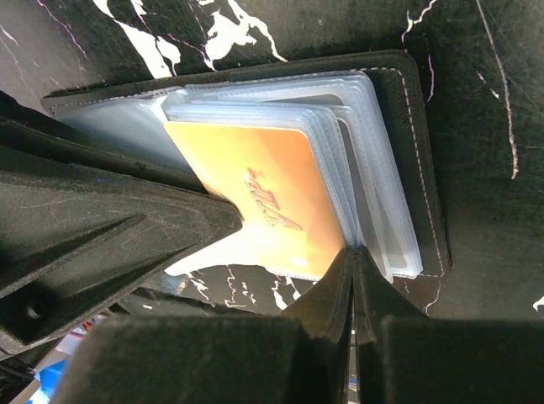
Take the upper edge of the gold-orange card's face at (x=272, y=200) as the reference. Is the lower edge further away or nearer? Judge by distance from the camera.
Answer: further away
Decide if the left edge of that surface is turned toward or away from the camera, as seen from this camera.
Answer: away from the camera
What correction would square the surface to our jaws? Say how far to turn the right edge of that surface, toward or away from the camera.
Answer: turn it away from the camera by 17°
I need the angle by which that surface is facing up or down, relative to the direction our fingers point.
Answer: up by 2°
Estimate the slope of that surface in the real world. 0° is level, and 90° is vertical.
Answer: 1°
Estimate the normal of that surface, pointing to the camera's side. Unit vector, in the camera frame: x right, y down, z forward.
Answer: [-0.42, 0.71, -0.57]
